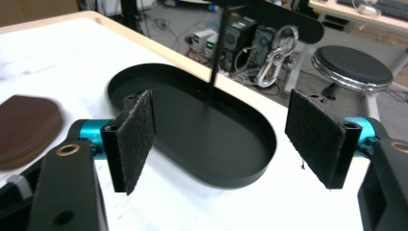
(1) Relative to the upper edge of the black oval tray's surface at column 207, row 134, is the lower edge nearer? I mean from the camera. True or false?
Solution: True
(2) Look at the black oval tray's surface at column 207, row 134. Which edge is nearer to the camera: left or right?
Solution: Left
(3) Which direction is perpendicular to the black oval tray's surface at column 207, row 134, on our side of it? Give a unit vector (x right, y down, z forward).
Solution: [0.12, -0.71, -0.70]
